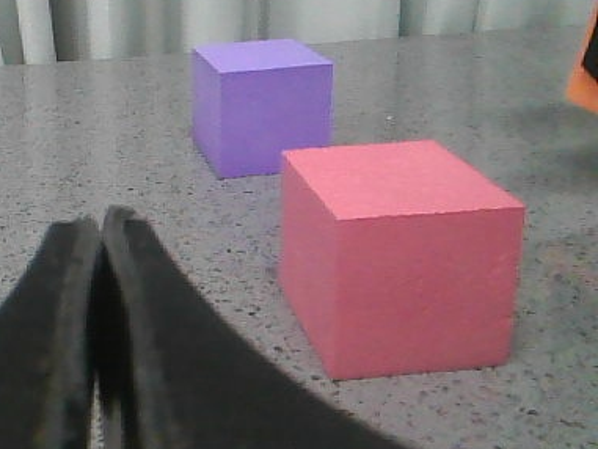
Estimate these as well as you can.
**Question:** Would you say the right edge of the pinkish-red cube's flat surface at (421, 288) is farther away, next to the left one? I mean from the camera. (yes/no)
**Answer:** Yes

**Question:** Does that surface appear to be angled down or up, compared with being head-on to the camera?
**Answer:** Down

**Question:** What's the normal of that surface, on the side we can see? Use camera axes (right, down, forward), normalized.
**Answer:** [0.28, 0.44, -0.85]

